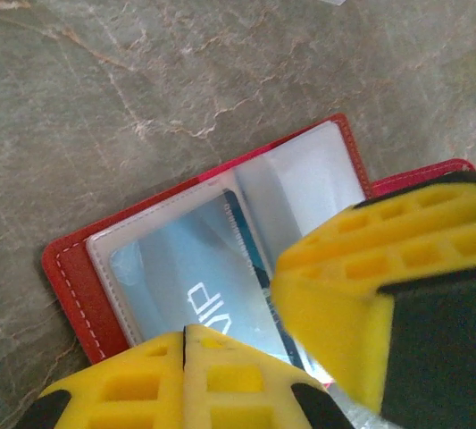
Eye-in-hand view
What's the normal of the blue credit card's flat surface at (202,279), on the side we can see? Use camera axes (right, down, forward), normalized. (0.63, -0.16, -0.76)
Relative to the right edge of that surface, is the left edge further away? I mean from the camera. no
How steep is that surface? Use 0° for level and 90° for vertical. 4 degrees
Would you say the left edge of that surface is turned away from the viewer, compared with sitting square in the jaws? no
